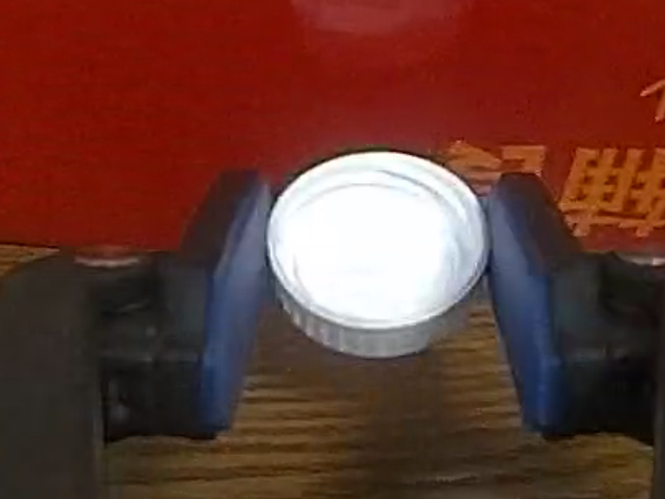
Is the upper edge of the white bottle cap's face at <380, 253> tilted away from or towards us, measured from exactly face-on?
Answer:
Away
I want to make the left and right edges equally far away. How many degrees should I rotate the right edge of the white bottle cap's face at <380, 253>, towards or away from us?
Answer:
Turn it towards us by 2 deg
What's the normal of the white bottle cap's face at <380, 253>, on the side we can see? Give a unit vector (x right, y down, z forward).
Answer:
[0.00, -0.44, -0.90]
